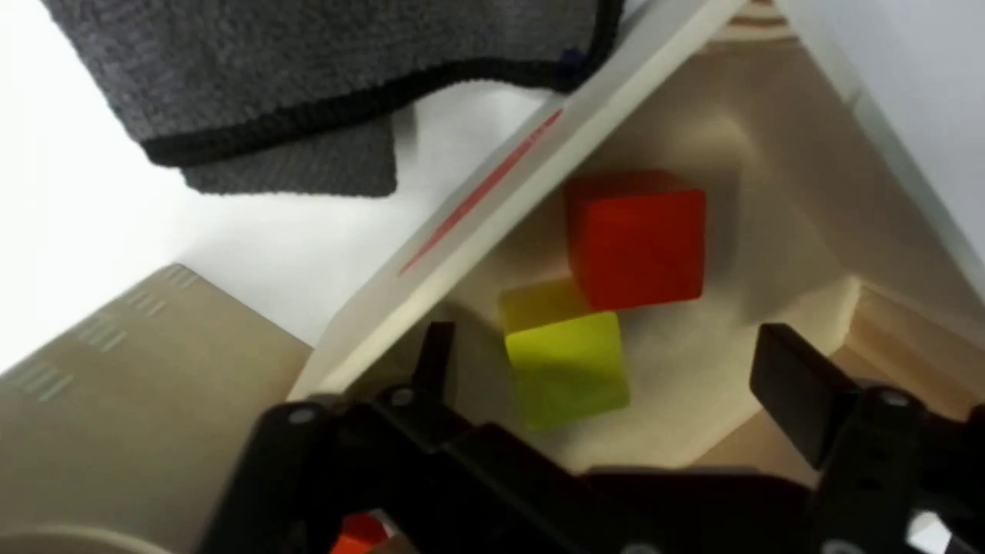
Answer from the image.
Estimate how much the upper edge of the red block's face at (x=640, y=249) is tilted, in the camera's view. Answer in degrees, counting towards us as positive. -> 21
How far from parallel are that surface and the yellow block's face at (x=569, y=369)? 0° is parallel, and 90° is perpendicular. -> 5 deg
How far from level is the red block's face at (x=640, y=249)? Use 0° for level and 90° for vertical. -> 5 deg
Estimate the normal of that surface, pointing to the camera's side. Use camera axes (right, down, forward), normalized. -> [-0.03, 0.39, -0.92]
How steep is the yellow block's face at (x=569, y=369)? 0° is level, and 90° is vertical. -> 1 deg
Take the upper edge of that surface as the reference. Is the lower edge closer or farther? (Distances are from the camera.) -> farther
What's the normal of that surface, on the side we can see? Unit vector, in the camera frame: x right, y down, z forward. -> [0.03, 0.34, -0.94]
